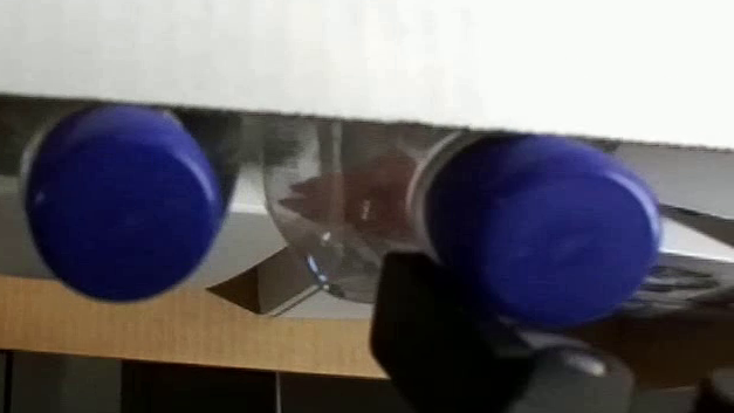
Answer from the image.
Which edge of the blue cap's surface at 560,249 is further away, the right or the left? the right edge
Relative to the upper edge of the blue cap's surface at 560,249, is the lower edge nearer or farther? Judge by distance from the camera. farther
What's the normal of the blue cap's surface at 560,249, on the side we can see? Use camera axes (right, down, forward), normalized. x=0.18, y=0.21, z=-0.96
